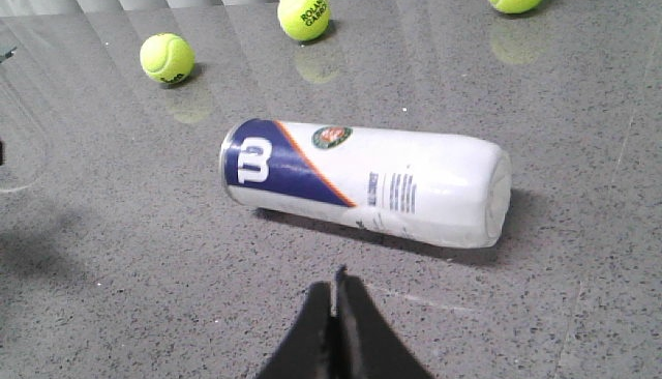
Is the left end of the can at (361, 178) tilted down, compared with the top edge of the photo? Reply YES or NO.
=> NO
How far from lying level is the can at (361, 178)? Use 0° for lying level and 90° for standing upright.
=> 1°
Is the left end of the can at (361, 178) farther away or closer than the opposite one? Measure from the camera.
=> farther away
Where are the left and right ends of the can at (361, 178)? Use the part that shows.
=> (219, 158) and (509, 200)
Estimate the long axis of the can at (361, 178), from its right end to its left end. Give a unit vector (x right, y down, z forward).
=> x=-0.86, y=-0.14, z=0.49
